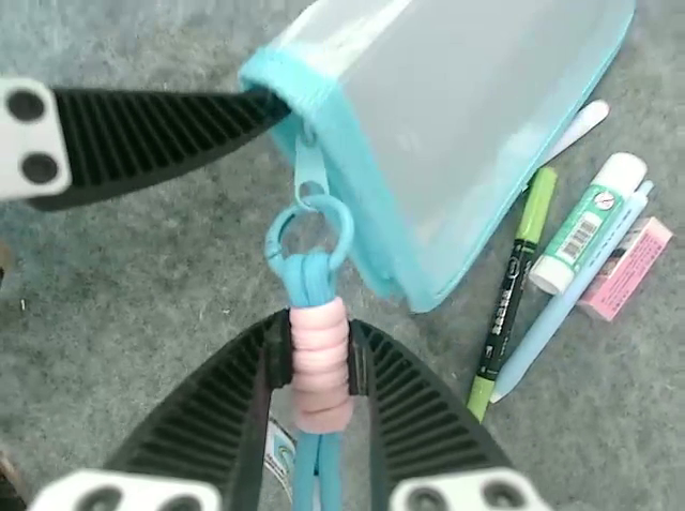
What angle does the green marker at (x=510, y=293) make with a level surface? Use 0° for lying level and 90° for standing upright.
2°
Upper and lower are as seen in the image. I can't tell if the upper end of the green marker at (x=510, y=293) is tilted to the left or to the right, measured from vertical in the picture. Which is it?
To the right
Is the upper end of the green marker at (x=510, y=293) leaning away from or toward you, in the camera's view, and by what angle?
6° away from me
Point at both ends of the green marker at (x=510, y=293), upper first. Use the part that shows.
(x=548, y=168) and (x=474, y=418)
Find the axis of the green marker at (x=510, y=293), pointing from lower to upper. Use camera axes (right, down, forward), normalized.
[0.31, -0.95, 0.07]
